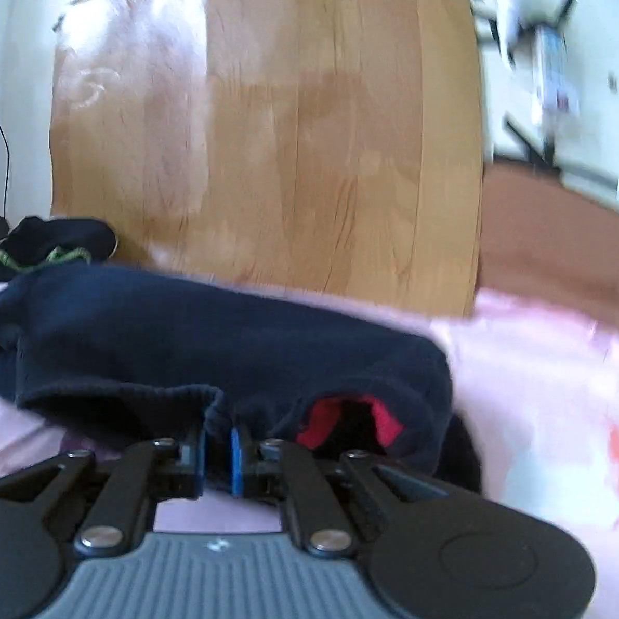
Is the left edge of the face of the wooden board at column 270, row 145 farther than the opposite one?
Yes
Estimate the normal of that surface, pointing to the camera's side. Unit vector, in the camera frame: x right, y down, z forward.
[-0.20, 0.17, -0.97]
